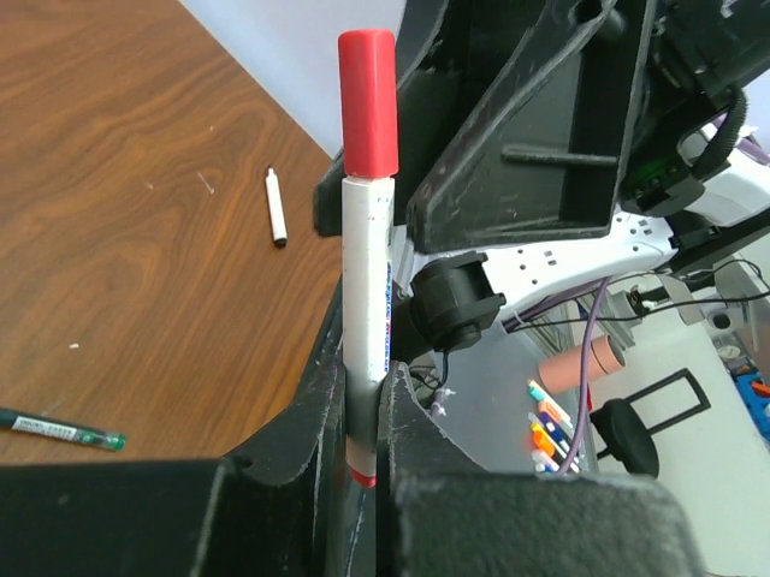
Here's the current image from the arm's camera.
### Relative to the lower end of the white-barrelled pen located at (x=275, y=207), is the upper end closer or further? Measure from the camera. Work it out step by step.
Ends: upper (x=269, y=166); lower (x=281, y=247)
Axis, lower to upper (right, down, forward): x=-0.22, y=-0.85, z=0.48
Result: Further

